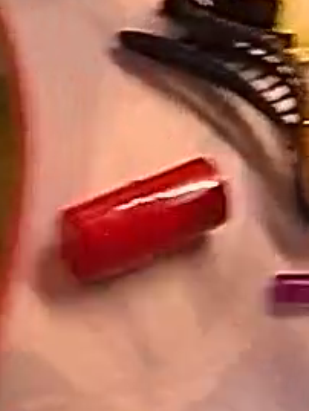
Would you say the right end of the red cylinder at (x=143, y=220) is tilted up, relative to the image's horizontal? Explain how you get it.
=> Ends: right (x=225, y=184); left (x=60, y=255)
Result: Yes.
